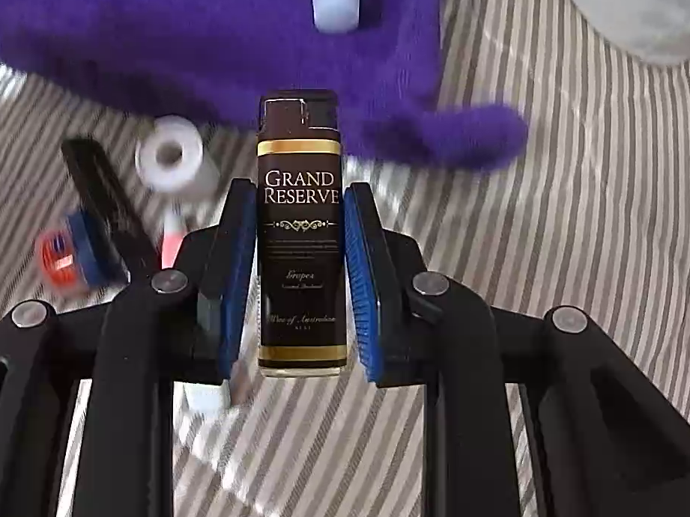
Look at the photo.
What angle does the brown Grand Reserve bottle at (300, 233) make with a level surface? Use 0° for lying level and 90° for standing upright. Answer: 7°.
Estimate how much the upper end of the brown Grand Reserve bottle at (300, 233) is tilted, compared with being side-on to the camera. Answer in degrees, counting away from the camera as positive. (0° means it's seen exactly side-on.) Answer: 5
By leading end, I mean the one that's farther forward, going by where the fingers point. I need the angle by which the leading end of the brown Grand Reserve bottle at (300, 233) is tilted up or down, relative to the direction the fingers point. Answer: 51° up.
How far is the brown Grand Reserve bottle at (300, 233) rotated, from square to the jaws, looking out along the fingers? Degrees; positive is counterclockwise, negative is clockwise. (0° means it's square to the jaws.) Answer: -1
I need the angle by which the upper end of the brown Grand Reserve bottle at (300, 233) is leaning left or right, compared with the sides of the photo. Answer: 1° right.
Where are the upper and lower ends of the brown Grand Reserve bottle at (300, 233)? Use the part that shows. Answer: (303, 90) and (297, 375)
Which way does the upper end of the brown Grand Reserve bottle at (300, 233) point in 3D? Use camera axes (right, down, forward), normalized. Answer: x=0.00, y=-1.00, z=0.02
